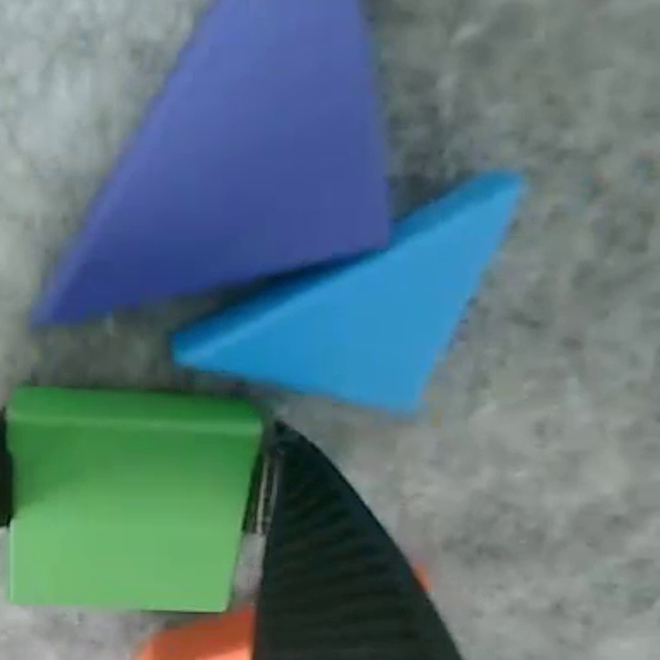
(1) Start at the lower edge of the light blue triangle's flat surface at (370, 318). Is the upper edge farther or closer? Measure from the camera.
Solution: closer
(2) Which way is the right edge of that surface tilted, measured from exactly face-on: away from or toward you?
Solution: away from me
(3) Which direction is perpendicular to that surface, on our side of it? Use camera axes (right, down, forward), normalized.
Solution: (0.20, 0.46, -0.86)
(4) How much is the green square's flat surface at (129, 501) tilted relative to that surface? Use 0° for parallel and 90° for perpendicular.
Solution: 1 deg
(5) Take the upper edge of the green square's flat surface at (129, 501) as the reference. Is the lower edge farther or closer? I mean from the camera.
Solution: farther
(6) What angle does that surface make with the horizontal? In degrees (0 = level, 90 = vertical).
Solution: 0 deg
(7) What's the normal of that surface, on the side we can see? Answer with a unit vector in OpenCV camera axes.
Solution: (0.22, 0.44, -0.87)
